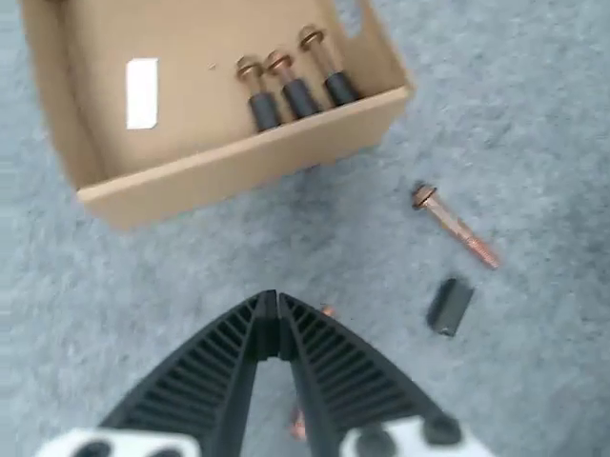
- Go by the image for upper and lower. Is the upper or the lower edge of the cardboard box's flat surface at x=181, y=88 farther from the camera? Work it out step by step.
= Normal (right, down, forward): (0.10, -0.25, -0.96)
Result: Upper.
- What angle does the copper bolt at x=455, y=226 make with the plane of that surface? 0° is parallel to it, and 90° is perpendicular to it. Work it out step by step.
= Ends: right x=498, y=266; left x=415, y=188
Axis, left to right (right, down, forward): (0.72, 0.70, -0.01)
Other normal: (0.10, -0.25, -0.96)
Result: 5 degrees.
